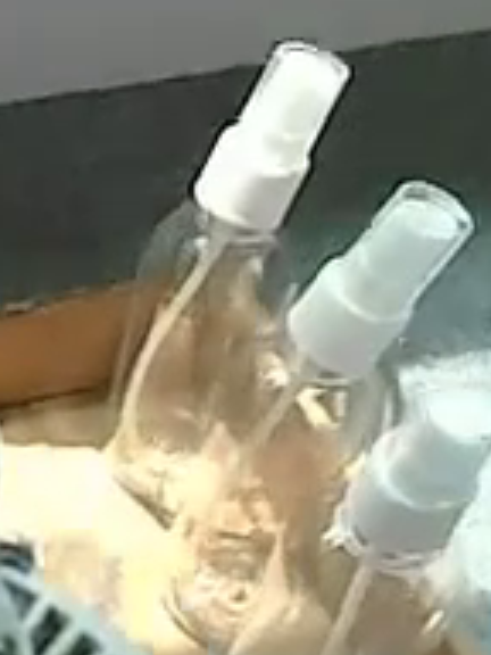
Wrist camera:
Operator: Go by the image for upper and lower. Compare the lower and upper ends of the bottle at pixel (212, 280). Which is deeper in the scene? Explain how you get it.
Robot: Ends: upper (309, 45); lower (120, 503)
Axis, lower to upper (right, down, forward): (0.30, -0.73, -0.62)
Result: lower
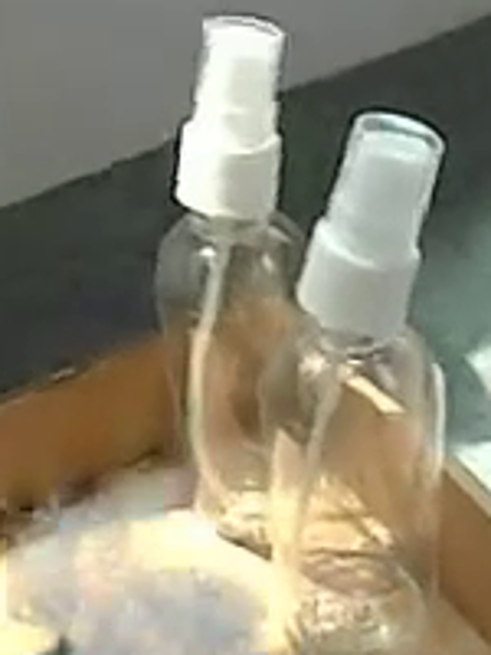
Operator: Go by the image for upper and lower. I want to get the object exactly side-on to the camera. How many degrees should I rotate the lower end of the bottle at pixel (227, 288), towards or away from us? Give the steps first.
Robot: Ends: lower (214, 546); upper (241, 18)
Axis, upper to lower (right, down, forward): (-0.05, 0.81, 0.59)
Result: turn it 36° towards us
